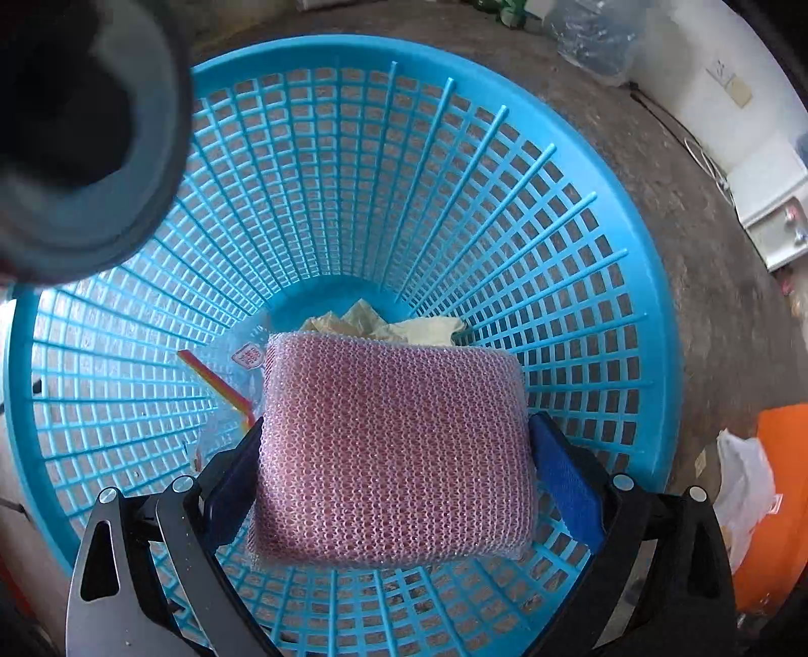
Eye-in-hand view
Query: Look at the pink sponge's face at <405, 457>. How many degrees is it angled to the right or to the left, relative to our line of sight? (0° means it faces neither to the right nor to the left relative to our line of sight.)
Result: right by 10°
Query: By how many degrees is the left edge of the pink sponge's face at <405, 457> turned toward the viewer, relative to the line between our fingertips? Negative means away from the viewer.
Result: 10
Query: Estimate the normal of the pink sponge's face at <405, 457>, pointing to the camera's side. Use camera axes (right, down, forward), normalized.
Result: [0.17, -0.43, -0.88]
